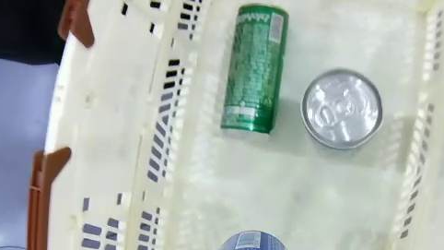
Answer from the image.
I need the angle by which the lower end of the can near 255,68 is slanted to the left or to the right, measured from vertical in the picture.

8° to the left

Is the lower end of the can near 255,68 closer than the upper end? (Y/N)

Y

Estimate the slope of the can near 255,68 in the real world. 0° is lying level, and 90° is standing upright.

0°

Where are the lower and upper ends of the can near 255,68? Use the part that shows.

246,131 and 264,5

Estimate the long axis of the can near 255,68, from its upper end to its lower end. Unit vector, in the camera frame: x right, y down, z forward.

x=-0.13, y=0.99, z=-0.09

